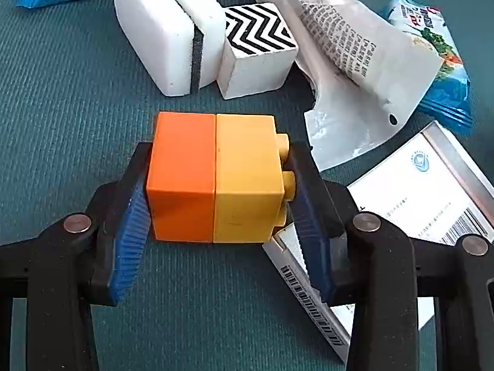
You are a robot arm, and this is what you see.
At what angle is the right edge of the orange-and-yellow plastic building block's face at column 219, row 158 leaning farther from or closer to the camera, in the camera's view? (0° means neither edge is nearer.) farther by 2 degrees
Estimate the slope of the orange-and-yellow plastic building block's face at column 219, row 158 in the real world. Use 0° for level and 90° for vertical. 10 degrees
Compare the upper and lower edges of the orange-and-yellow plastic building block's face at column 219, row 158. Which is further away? upper
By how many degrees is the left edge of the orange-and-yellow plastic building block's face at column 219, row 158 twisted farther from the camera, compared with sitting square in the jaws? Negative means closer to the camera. -2
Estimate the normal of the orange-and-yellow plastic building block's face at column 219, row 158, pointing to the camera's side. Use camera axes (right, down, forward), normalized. [0.09, -0.48, -0.87]
